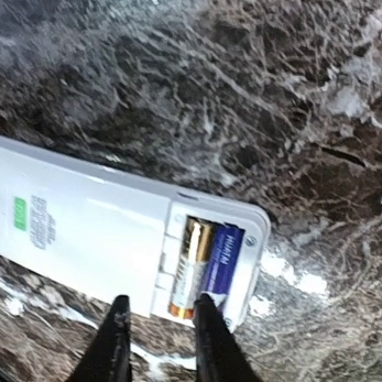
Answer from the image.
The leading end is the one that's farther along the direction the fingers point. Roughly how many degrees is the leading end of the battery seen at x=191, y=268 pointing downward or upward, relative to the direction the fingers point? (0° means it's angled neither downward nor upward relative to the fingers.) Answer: up by 74°
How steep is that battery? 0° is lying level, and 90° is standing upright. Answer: 0°
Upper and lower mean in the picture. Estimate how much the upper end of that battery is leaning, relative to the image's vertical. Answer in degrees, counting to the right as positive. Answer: 14
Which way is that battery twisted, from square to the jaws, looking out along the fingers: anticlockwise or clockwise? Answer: clockwise
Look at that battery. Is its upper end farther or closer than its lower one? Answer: closer
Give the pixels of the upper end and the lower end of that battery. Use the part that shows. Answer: x=202, y=219 and x=178, y=318
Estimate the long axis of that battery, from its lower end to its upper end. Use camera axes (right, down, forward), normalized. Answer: [0.18, -0.92, -0.33]
